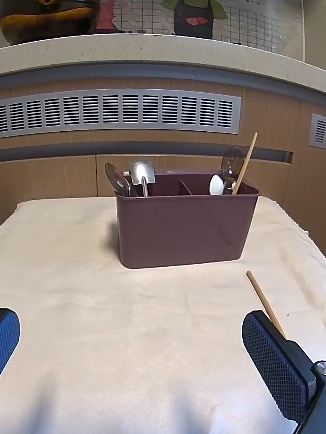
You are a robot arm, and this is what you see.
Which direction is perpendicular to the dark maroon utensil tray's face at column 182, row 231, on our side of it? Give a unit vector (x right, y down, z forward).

x=0.20, y=0.50, z=-0.85

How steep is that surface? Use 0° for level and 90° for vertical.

89°

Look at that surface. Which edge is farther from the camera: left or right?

right

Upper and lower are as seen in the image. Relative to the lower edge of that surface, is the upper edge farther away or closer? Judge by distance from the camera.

closer

